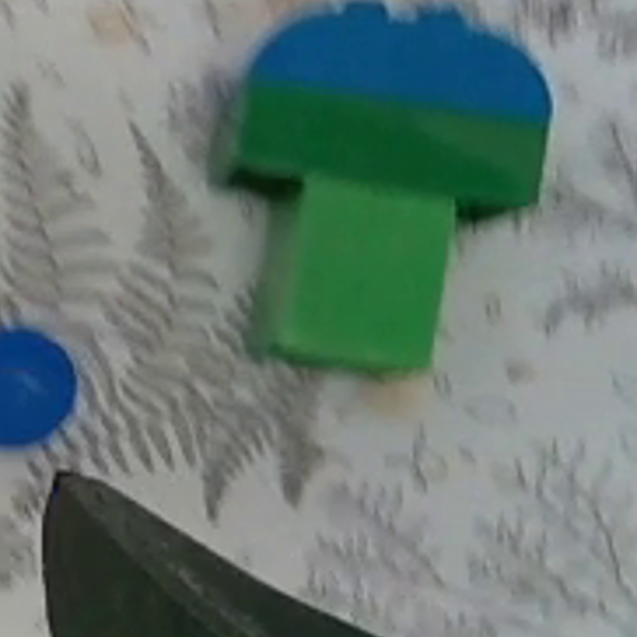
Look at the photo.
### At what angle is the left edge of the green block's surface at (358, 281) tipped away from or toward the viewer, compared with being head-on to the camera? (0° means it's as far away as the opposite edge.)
toward the viewer by 15°

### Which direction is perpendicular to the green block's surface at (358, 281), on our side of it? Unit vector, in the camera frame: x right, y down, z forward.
[0.24, -0.08, -0.97]

